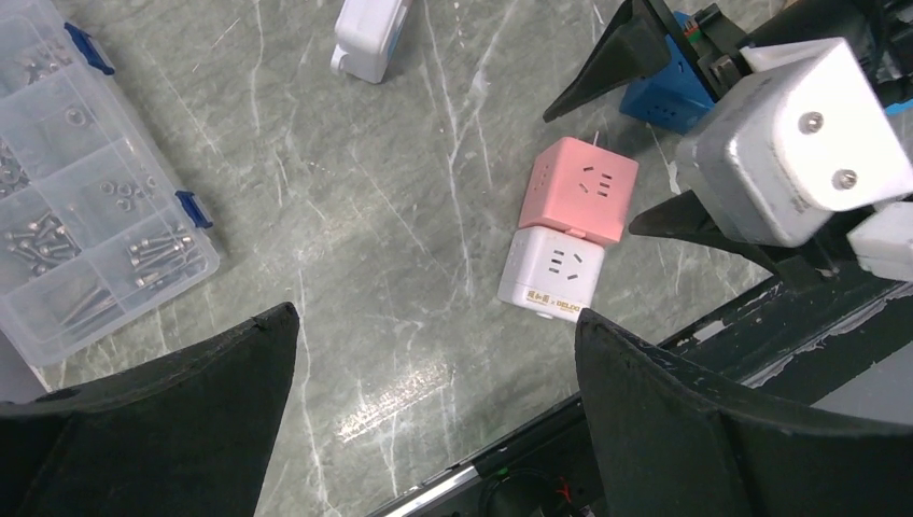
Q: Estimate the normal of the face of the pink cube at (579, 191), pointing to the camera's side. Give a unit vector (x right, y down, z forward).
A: x=0.17, y=-0.01, z=-0.98
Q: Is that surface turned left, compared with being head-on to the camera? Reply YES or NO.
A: NO
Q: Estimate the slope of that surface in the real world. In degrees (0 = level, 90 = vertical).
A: 6 deg
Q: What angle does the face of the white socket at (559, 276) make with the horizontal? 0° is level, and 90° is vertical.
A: 6 deg
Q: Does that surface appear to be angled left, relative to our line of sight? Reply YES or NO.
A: NO
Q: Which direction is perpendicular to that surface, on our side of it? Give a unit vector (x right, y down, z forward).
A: x=0.14, y=-0.01, z=-0.99
